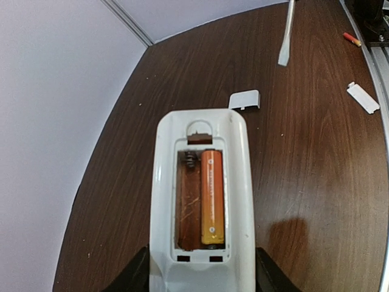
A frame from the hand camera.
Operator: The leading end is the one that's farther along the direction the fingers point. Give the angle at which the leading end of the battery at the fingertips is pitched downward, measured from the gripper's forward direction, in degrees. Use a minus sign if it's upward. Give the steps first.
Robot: Ends: upper (x=210, y=150); lower (x=213, y=244)
Axis, lower to upper (right, down, forward): x=-0.01, y=-0.91, z=0.42
Fingers: x=0.04, y=-0.38, z=0.92
Result: -42
